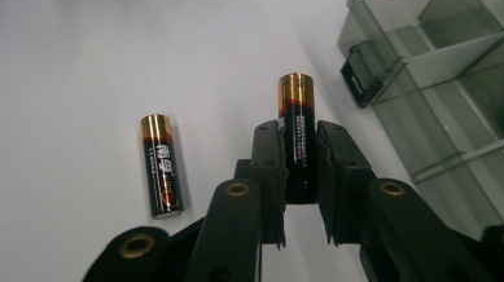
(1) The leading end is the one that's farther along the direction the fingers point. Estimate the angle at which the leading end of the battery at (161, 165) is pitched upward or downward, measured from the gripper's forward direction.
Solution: Up by 51°
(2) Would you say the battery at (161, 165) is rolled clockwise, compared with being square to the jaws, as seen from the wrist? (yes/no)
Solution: No
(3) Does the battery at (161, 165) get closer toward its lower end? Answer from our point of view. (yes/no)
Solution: Yes
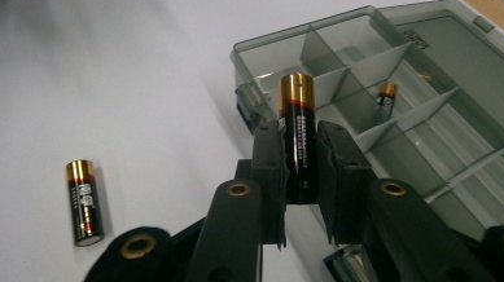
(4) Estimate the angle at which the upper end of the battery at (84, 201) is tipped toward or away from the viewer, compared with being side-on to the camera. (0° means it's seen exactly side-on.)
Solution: Away by 23°
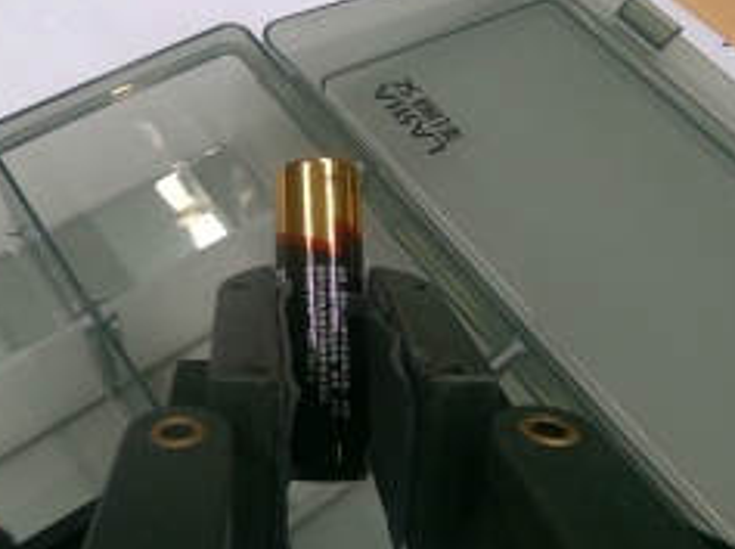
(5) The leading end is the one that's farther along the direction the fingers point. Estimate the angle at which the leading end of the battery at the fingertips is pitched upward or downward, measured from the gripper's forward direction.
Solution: Up by 58°
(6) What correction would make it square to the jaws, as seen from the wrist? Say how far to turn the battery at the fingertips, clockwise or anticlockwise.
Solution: Turn it clockwise by 3°
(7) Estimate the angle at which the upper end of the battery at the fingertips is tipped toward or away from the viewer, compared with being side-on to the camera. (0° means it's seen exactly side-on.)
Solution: Away by 11°
